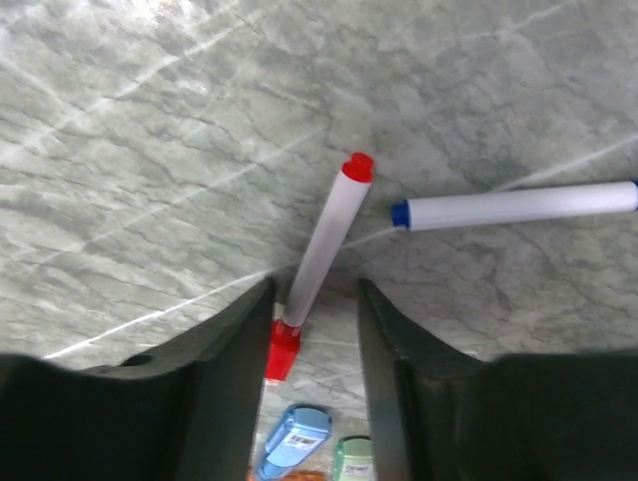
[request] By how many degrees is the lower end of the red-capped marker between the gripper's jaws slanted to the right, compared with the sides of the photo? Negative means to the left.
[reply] -23
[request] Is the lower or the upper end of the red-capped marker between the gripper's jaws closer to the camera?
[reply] the upper end
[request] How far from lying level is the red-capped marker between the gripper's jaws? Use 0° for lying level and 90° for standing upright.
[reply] 3 degrees
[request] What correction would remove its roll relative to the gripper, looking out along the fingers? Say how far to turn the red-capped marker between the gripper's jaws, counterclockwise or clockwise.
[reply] turn it 20 degrees counterclockwise
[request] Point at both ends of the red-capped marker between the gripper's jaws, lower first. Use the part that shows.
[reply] [267, 378] and [364, 153]
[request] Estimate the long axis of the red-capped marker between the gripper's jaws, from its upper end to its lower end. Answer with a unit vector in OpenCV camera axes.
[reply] x=-0.32, y=0.76, z=0.57
